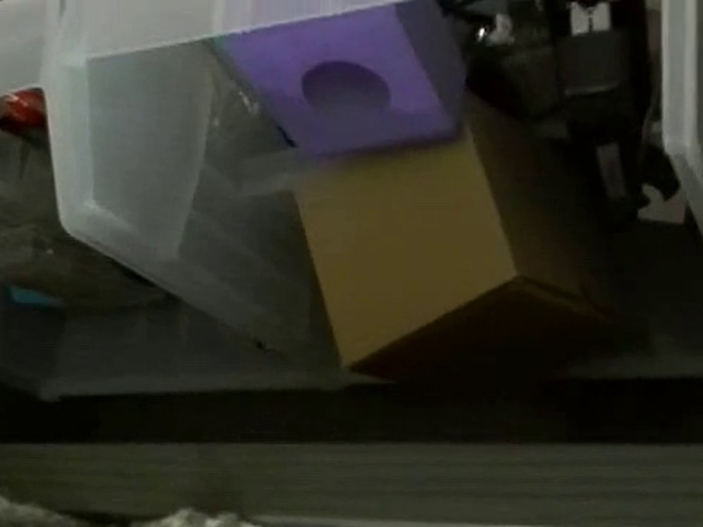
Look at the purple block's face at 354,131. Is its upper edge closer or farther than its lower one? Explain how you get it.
Normal (right, down, forward): x=-0.13, y=0.87, z=-0.48
Result: closer
